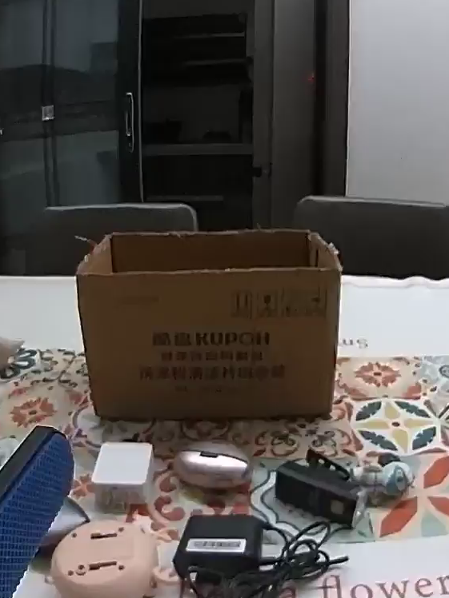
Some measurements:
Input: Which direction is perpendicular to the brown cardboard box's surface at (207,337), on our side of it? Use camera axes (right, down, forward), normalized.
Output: [0.00, 0.39, -0.92]
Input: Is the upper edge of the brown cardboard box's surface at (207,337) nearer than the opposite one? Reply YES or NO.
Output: YES
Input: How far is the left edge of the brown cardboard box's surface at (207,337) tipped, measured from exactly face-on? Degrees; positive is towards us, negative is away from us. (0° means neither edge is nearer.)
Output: -2
